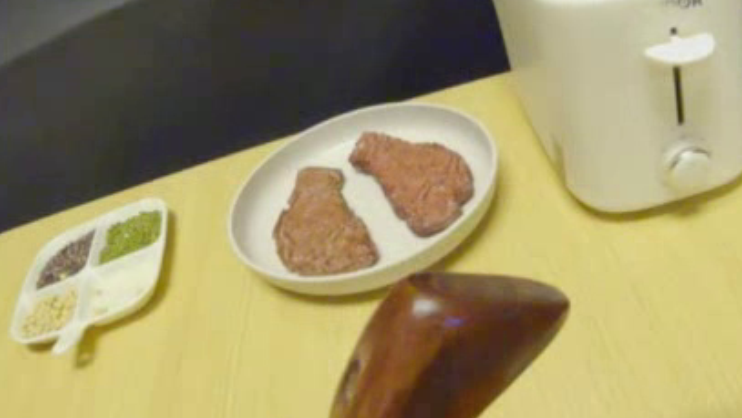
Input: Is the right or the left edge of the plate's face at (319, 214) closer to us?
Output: right
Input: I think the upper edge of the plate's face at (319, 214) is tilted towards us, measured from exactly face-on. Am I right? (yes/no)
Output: no
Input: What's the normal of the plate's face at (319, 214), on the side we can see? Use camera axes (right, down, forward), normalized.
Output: x=-0.35, y=-0.69, z=-0.63
